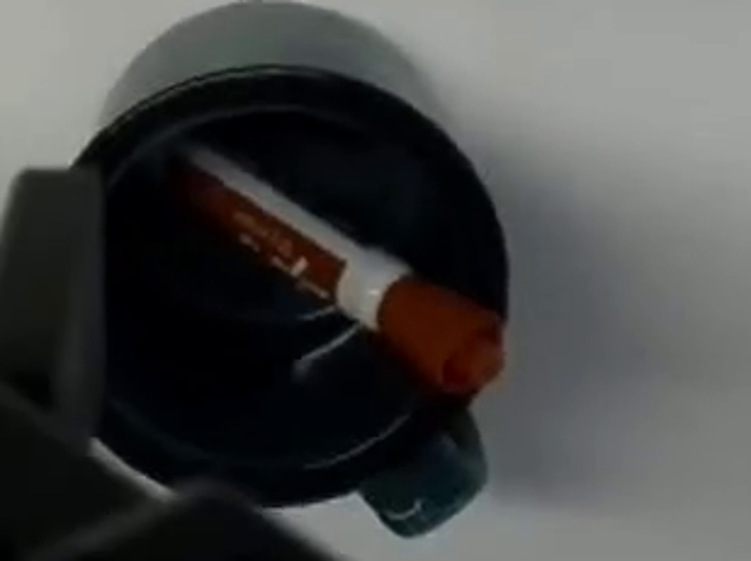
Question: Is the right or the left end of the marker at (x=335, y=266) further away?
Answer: the left end

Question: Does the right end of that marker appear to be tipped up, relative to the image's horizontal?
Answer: nope

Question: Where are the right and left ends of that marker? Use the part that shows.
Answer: (x=498, y=373) and (x=176, y=161)

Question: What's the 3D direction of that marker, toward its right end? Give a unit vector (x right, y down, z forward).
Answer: [0.71, 0.46, -0.52]

